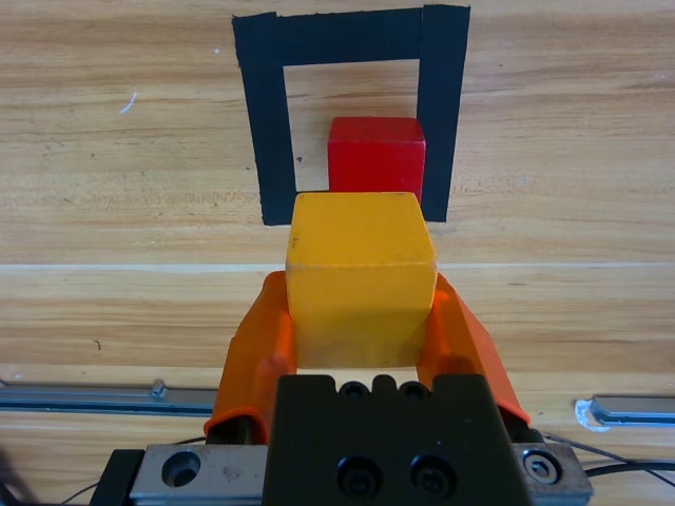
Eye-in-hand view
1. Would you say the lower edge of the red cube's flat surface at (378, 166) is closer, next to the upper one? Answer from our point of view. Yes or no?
no
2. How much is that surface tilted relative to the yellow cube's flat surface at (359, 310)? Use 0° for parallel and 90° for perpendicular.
5°
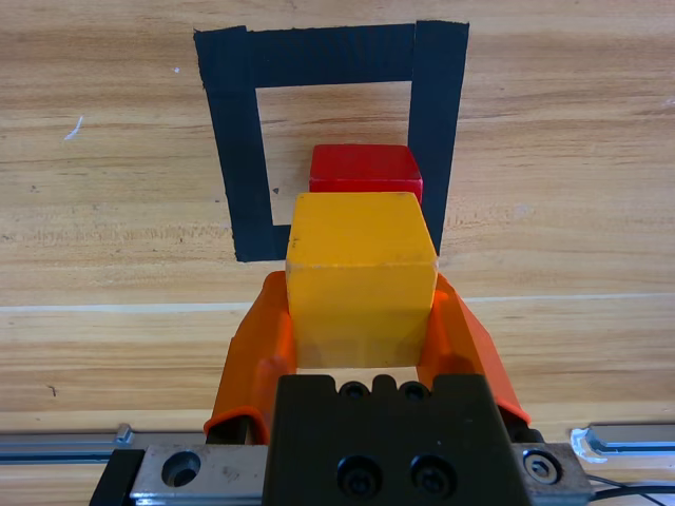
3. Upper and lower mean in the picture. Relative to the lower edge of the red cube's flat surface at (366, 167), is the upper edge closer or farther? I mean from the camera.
farther
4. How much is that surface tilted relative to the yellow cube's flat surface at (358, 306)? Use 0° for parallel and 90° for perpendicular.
89°
